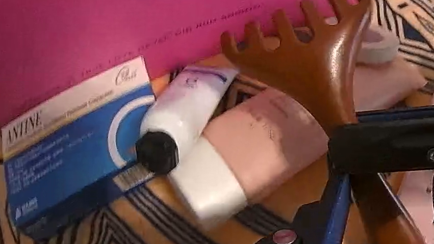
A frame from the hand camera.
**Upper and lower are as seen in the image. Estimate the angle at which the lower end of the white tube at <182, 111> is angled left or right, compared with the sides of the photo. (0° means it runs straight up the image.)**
Left by 39 degrees

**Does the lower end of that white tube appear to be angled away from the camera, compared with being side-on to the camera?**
No

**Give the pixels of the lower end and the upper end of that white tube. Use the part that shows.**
<142, 165> and <227, 60>

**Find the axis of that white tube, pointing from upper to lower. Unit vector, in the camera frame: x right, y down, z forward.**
x=-0.33, y=0.50, z=-0.80

